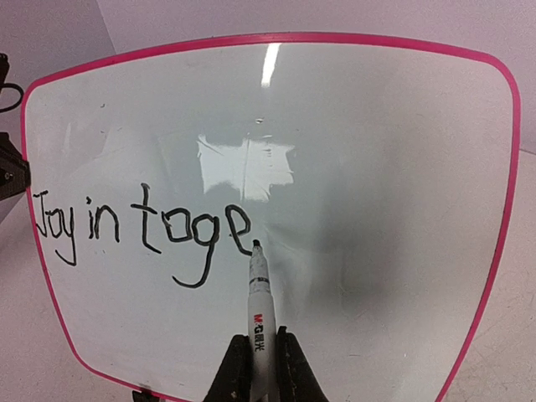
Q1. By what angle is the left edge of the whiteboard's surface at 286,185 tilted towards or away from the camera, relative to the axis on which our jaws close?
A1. away from the camera by 9°

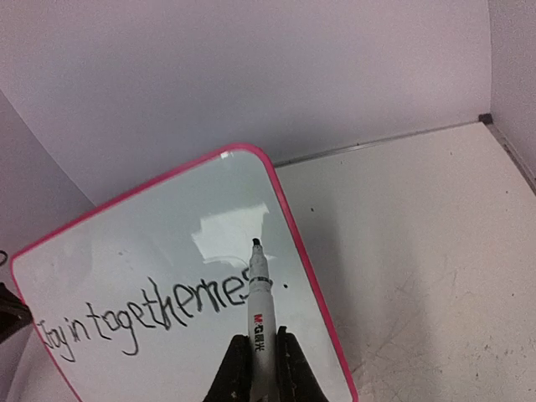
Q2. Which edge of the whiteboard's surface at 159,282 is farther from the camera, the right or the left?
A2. the left edge

